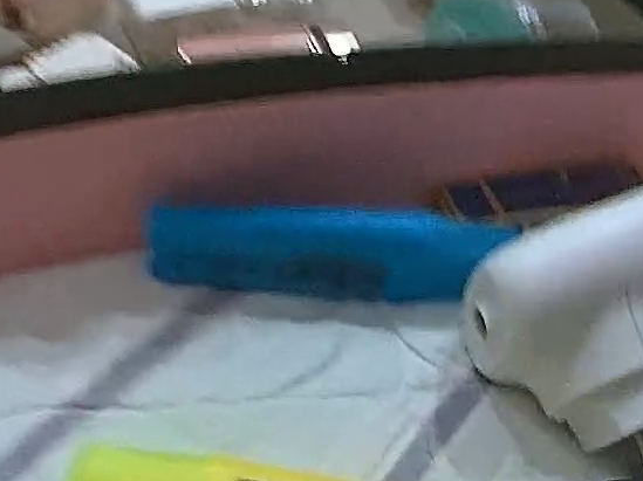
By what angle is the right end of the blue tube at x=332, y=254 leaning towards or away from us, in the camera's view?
7° away from us
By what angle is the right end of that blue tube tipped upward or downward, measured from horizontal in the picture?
3° downward
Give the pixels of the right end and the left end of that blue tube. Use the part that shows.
x=516, y=265 and x=147, y=244
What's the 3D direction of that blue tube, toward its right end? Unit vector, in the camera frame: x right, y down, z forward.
(0.99, 0.05, 0.09)
